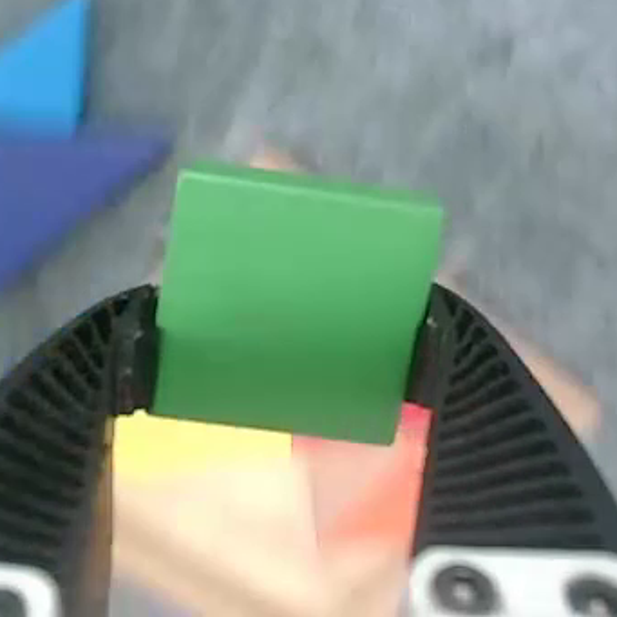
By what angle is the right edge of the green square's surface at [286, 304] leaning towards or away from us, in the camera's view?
Away from us by 2°.
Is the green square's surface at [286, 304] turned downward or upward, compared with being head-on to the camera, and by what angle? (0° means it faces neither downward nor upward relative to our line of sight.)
Downward by 20°.
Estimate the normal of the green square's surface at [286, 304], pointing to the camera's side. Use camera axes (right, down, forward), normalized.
(0.06, 0.35, -0.93)
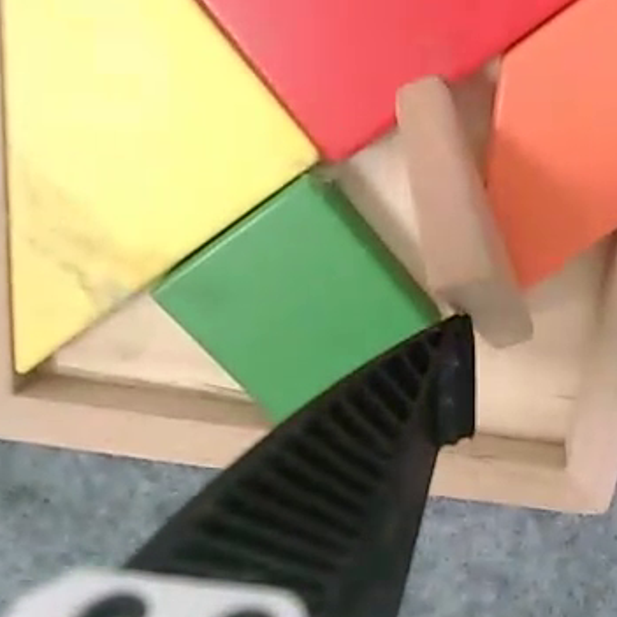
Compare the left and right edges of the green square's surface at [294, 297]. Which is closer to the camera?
The right edge.
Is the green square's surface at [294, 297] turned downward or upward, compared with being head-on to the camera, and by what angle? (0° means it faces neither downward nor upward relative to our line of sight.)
Downward by 26°.
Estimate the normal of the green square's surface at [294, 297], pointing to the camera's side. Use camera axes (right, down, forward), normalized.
(-0.20, 0.44, -0.88)
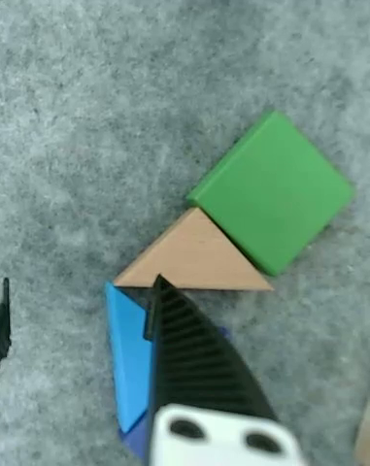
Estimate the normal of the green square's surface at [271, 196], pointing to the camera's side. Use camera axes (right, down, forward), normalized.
(0.25, 0.11, -0.96)
